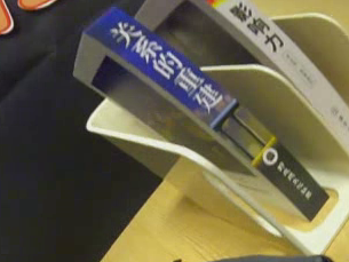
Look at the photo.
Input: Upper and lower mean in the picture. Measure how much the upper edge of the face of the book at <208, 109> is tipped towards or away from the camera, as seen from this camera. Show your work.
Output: Normal (right, down, forward): x=0.28, y=-0.02, z=-0.96
Result: 5° away from the camera
